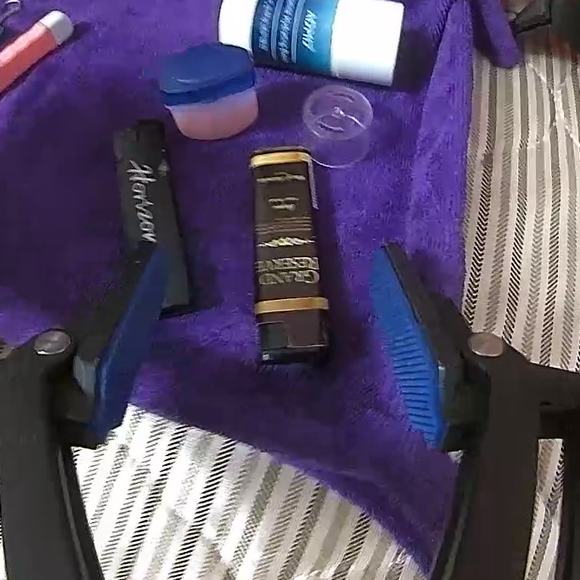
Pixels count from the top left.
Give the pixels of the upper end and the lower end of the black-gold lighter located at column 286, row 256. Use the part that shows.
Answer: column 277, row 148 and column 295, row 365
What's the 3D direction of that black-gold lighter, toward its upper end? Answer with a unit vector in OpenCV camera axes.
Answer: (-0.08, -0.95, 0.31)
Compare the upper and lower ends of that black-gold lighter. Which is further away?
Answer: upper
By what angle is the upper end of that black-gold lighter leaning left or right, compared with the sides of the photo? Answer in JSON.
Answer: {"direction": "left", "degrees": 5}
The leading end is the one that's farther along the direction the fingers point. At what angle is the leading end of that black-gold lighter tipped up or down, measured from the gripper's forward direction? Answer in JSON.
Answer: {"direction": "up", "degrees": 38}
